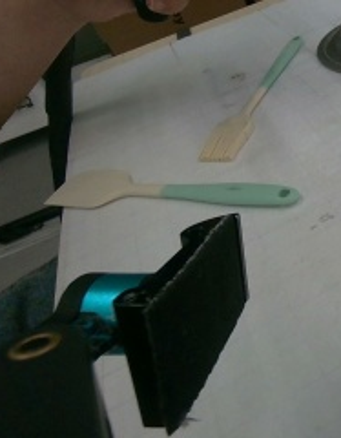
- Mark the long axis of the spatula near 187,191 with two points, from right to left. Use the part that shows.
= 299,198 and 46,183
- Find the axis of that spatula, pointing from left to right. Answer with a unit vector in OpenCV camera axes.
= (0.69, 0.07, -0.72)
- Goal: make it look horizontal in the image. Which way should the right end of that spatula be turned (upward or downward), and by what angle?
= Turn it up by 3°
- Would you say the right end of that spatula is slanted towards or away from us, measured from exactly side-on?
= Towards
